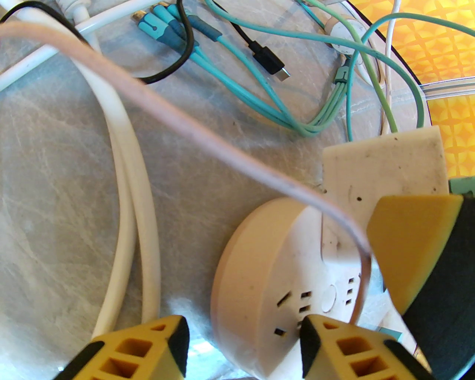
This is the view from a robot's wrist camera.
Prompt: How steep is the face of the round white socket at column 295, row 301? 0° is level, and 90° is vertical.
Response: 2 degrees

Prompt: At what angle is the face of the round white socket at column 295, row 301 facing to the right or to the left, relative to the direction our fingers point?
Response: Right by 36 degrees

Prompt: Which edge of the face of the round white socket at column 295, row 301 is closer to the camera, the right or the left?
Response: Left

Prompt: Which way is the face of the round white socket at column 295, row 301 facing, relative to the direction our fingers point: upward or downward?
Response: Up

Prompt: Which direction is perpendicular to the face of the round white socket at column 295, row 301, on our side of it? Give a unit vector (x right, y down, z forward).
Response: (0.59, -0.03, -0.81)

